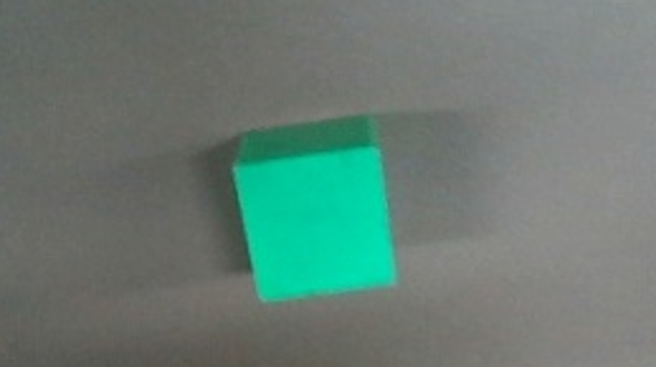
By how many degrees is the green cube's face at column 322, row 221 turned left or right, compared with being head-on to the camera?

4 deg left.

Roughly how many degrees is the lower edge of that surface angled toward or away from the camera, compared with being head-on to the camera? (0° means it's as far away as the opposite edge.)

18 deg away from the camera.

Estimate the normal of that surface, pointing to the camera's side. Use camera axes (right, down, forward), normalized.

(-0.06, 0.27, -0.96)

